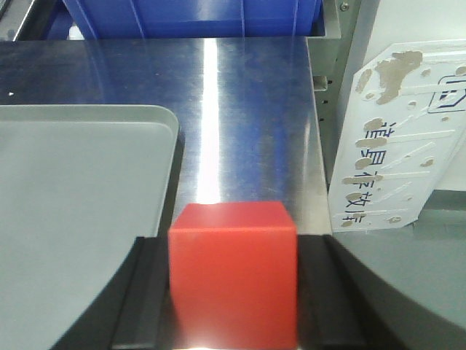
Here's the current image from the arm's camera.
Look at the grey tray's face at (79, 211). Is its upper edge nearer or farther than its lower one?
farther
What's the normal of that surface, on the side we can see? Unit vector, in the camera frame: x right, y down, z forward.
[-0.04, -0.58, -0.81]
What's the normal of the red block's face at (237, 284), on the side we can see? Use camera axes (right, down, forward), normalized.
[0.06, 0.21, -0.98]
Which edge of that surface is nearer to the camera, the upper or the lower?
upper
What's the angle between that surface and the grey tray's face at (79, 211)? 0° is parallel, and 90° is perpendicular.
48 degrees
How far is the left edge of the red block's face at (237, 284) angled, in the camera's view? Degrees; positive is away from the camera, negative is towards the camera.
-5
